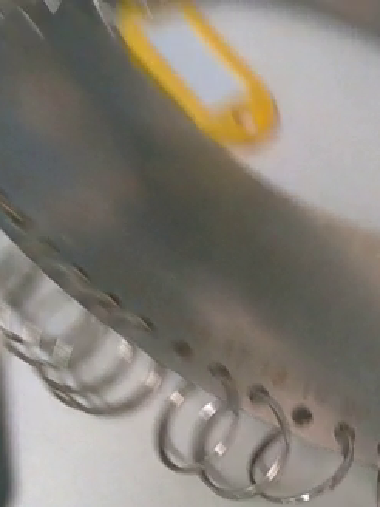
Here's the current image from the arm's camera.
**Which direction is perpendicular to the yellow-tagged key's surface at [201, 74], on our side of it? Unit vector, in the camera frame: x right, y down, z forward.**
x=0.05, y=-0.45, z=-0.89

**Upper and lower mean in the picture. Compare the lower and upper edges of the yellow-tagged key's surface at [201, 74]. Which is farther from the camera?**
The upper edge.

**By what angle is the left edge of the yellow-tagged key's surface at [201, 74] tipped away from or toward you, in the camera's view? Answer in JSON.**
{"direction": "toward", "degrees": 6}

